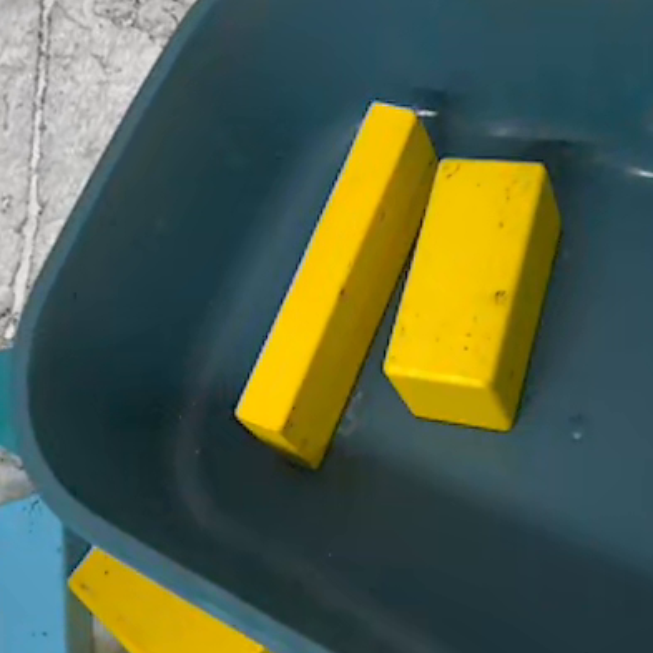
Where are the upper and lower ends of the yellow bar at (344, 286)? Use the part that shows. (414, 113) and (277, 452)
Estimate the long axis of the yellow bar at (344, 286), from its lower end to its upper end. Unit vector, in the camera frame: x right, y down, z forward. (0.38, -0.88, 0.28)
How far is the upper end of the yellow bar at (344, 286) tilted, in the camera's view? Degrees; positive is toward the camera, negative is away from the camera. -19
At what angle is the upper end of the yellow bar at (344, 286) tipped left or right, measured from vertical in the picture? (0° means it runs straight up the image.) 22 degrees right
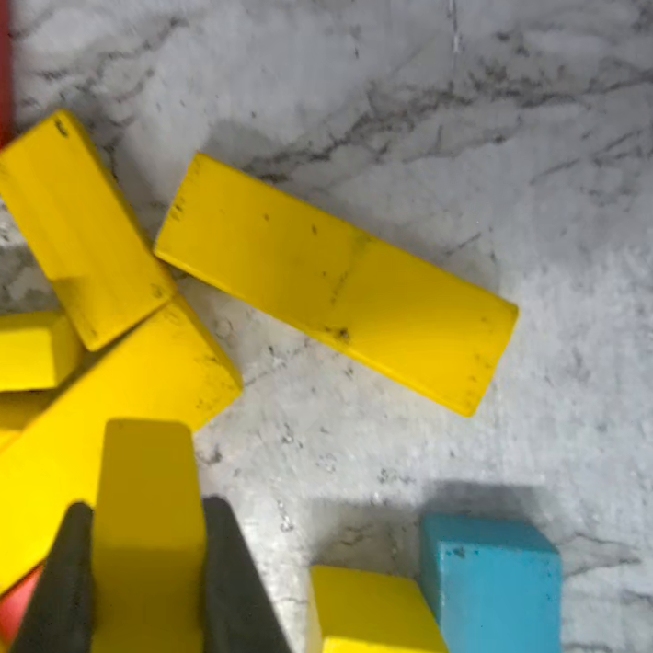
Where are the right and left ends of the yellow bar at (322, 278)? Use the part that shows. (493, 374) and (176, 196)
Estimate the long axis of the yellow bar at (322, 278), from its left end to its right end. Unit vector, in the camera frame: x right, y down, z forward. (0.87, 0.46, 0.17)
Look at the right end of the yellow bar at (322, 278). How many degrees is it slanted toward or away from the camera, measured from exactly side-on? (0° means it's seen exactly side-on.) 8 degrees away from the camera
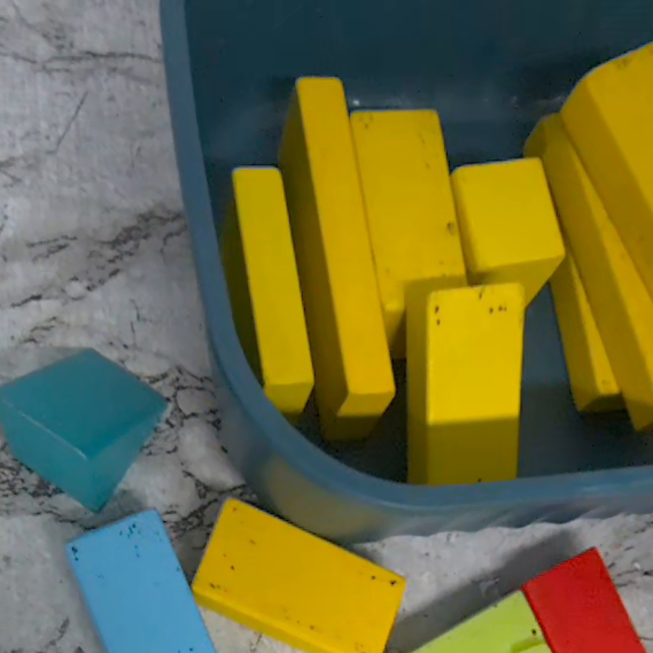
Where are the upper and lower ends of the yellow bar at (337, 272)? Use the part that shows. (306, 76) and (362, 437)
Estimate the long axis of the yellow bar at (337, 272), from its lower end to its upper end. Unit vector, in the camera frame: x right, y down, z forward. (-0.18, -0.89, 0.41)
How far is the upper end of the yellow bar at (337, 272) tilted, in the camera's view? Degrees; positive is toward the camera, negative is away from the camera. -28
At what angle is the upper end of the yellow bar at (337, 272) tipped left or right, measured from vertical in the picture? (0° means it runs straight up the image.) 9 degrees left
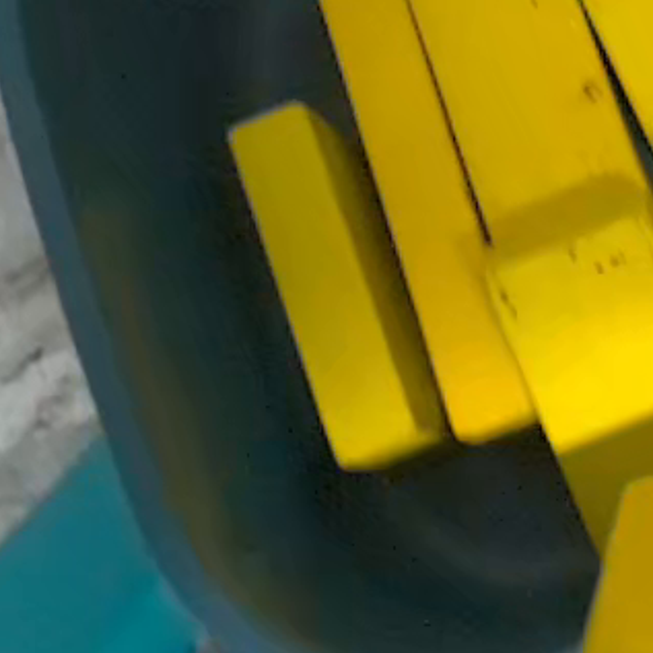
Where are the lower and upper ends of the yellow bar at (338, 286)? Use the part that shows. (398, 460) and (276, 108)
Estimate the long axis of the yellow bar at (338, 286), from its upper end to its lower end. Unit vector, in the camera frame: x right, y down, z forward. (0.33, 0.93, -0.19)
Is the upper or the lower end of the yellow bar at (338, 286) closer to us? The lower end
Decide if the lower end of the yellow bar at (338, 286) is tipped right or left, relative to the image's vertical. Right
